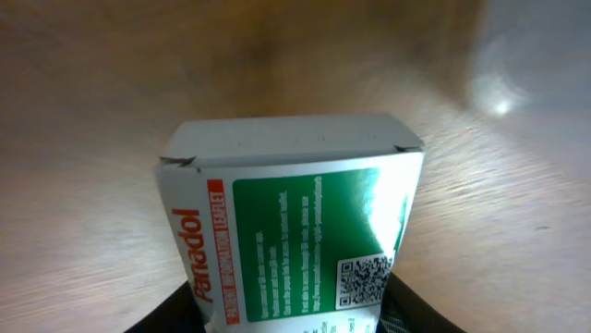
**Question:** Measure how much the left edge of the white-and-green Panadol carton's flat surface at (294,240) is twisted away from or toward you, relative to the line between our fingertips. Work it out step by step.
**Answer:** Normal (right, down, forward): [0.12, 0.42, -0.90]
Line between the fingertips: [1.00, 0.01, 0.00]
Result: Toward me by 7°

